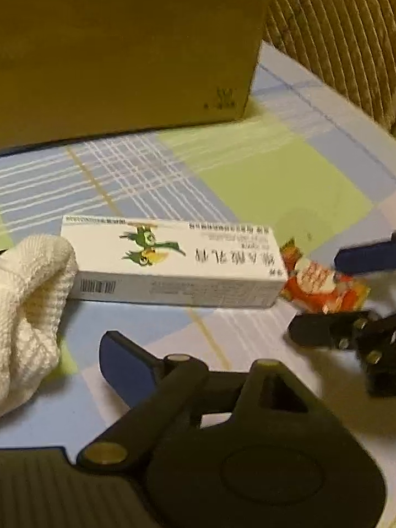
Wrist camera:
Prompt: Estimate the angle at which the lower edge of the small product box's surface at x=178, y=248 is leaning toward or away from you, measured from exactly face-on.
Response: 42 degrees toward

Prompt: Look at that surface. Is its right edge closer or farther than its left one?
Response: farther

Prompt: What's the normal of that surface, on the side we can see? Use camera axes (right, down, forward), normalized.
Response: (0.25, -0.62, -0.74)

